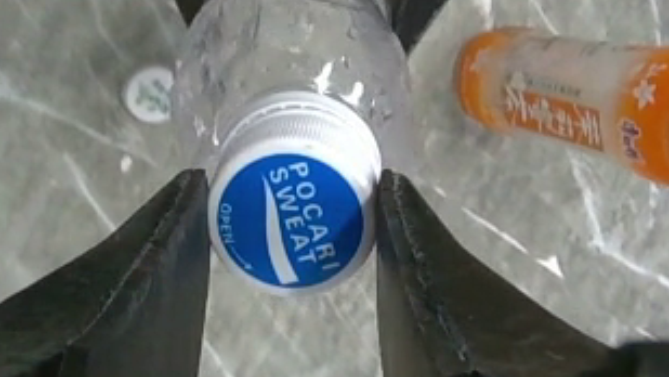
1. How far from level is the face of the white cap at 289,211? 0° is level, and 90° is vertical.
22 degrees
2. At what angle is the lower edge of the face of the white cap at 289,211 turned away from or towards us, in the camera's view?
away by 19 degrees
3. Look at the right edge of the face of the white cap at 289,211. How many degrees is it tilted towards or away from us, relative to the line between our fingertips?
away by 1 degree
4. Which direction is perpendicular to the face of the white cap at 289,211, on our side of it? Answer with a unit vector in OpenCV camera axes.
(0.01, 0.30, -0.96)
